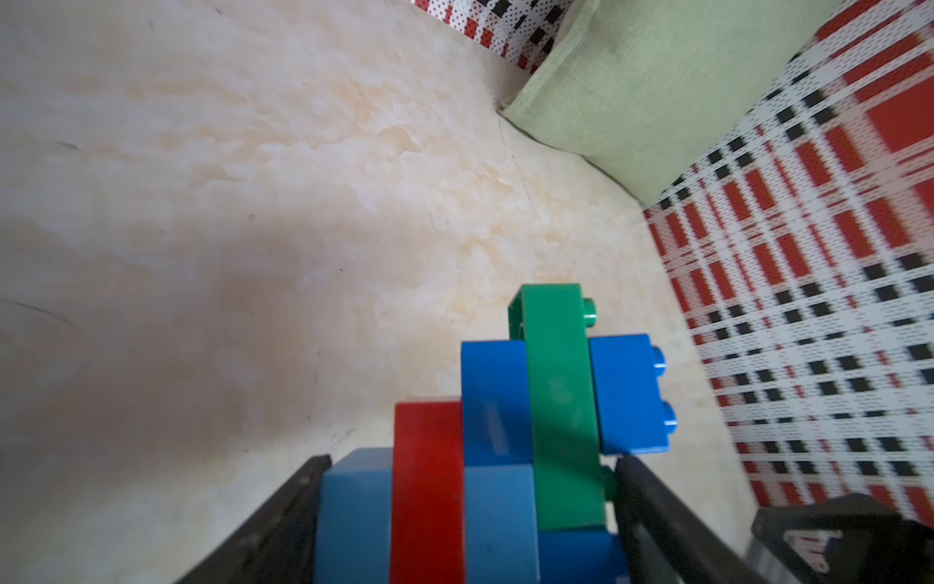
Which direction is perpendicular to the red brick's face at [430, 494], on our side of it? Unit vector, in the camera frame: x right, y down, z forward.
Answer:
[0.01, -0.34, -0.94]
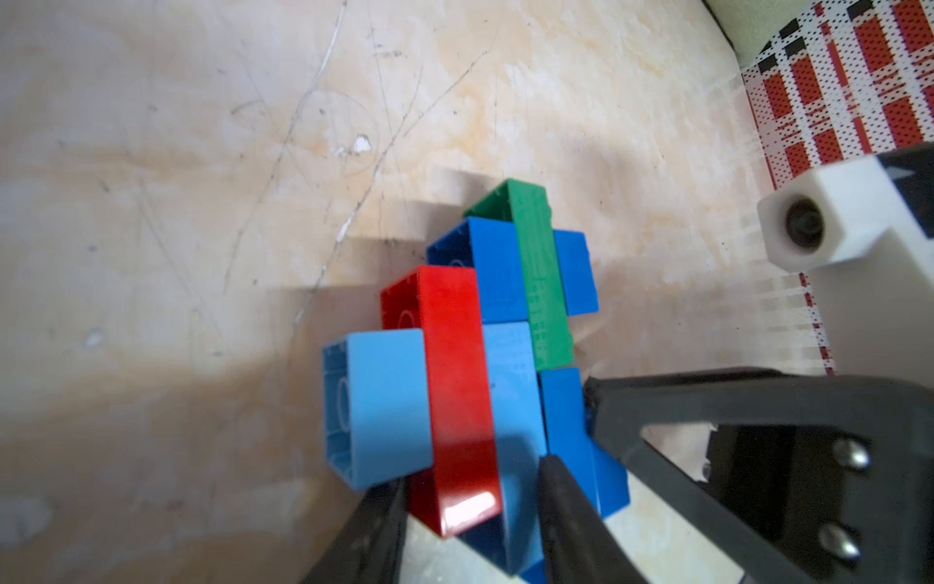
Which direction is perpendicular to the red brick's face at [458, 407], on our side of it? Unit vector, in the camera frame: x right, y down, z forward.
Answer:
[0.50, -0.20, -0.84]
